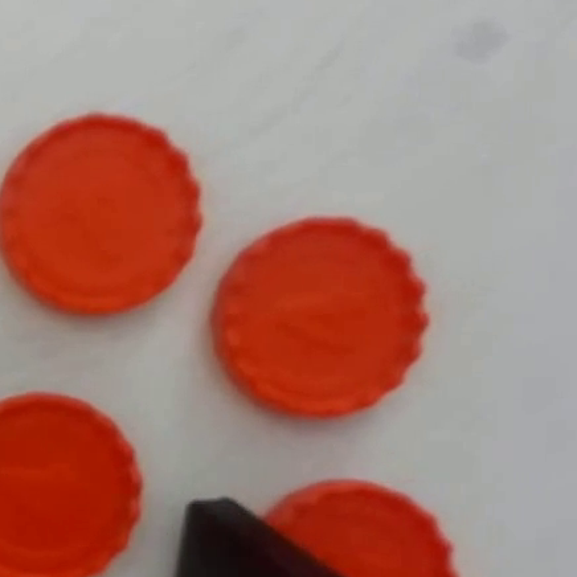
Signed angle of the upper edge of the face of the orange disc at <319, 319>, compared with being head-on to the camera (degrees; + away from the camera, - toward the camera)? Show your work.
Normal (right, down, forward): x=0.41, y=-0.06, z=-0.91
Result: 2
